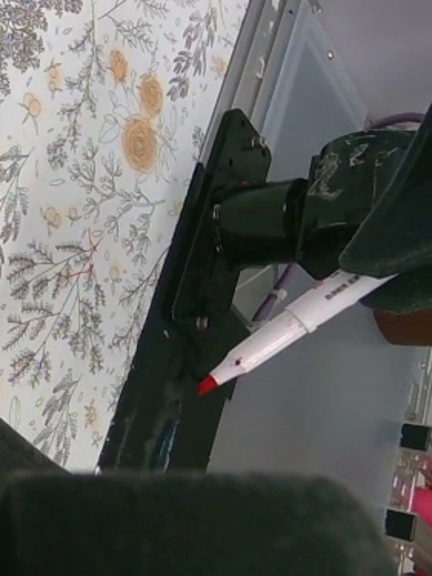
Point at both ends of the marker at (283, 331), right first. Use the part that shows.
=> (378, 263) and (198, 391)
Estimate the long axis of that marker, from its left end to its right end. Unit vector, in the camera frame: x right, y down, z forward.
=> [0.76, -0.65, 0.02]
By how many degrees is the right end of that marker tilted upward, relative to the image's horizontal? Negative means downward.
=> 36
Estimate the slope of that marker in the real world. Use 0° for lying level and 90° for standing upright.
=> 42°
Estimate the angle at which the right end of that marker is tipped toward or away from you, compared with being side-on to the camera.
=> Away by 3°
